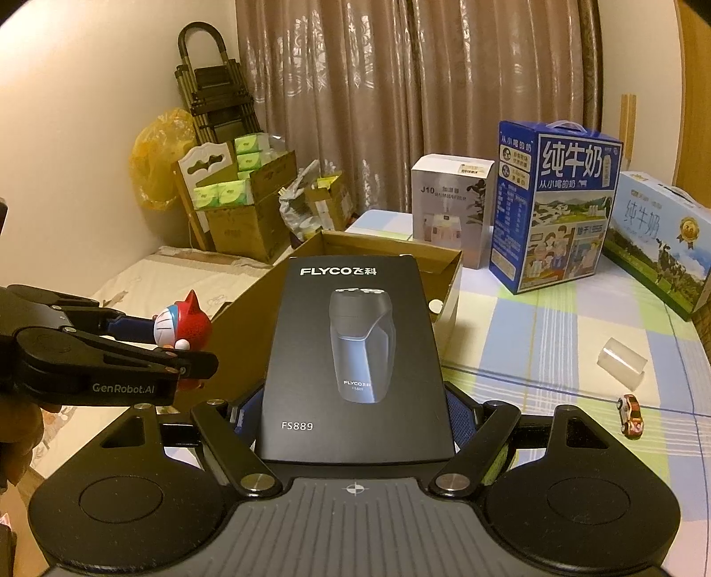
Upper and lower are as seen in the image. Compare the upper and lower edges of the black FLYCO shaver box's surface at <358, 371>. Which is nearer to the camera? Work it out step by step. Normal (right, down, forward): x=0.01, y=-0.74, z=-0.67
Result: lower
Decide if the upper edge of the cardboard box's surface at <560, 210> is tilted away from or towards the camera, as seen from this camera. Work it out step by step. Normal (right, down, forward): x=0.20, y=0.54, z=-0.82
Result: towards
